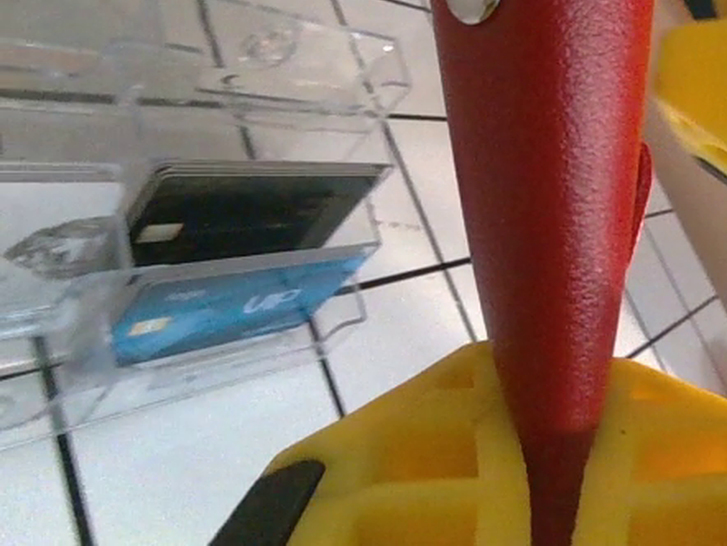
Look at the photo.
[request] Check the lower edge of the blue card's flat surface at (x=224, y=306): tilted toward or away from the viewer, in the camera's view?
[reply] Away from the viewer.
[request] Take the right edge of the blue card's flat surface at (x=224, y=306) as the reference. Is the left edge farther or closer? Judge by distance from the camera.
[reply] Closer.
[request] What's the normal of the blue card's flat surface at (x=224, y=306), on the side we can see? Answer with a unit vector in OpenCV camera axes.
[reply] [0.43, 0.83, -0.35]
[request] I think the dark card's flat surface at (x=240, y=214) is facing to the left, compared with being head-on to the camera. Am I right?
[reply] No.
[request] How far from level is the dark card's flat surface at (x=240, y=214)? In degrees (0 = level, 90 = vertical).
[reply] 76°.
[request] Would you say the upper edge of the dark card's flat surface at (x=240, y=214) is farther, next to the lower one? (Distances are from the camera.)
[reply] No.
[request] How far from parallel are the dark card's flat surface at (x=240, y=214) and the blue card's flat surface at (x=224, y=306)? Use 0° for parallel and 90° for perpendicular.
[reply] 3°.
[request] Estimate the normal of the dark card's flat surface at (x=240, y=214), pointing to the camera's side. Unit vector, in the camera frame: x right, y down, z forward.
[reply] [0.46, 0.80, -0.38]
